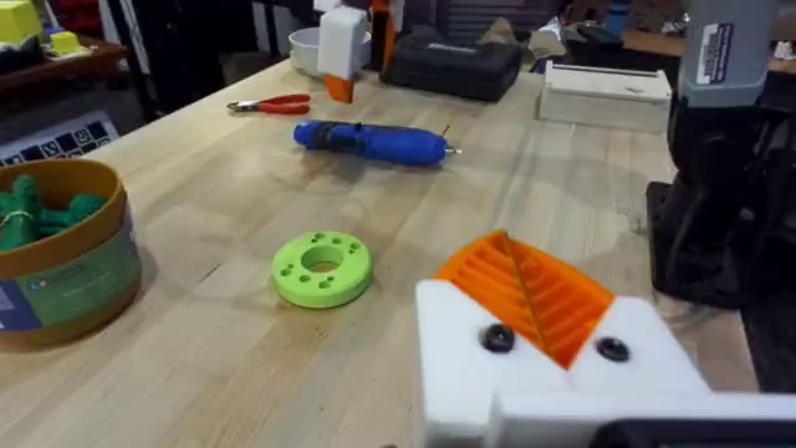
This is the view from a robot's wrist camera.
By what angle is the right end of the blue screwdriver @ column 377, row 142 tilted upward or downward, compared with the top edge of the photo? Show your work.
Ends: right column 459, row 153; left column 294, row 131
Result: 8° down

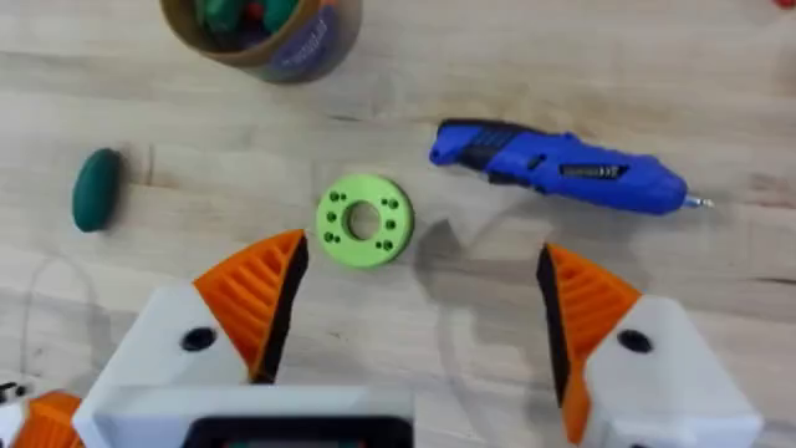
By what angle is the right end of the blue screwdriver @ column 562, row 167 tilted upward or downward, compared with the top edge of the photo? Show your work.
Ends: right column 712, row 205; left column 435, row 134
Result: 14° down

